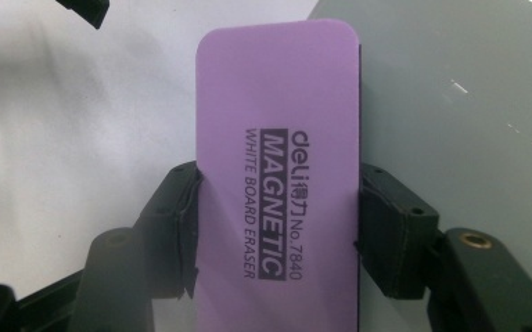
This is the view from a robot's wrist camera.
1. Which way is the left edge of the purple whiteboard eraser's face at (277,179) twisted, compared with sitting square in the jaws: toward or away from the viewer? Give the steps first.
Normal (right, down, forward): [-0.16, -0.03, -0.99]
Line between the fingertips: [1.00, 0.01, 0.07]
Result: away
